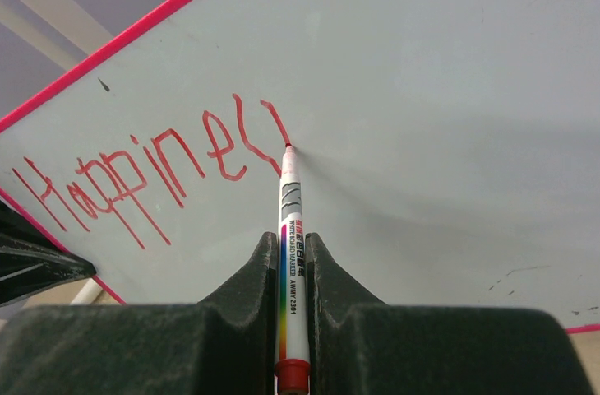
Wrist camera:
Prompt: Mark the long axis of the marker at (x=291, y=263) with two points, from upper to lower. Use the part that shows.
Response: (x=289, y=144) and (x=293, y=394)

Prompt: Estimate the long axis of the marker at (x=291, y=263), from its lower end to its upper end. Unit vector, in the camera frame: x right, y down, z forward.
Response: [-0.03, -0.54, 0.84]

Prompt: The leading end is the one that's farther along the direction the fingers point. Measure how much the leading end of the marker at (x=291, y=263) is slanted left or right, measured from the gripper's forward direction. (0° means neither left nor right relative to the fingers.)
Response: 1 degree left

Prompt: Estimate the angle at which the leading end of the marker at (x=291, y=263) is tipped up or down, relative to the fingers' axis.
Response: 13 degrees down

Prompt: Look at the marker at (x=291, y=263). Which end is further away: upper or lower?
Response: the upper end

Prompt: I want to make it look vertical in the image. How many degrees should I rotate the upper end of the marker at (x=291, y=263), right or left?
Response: turn it 1 degree right

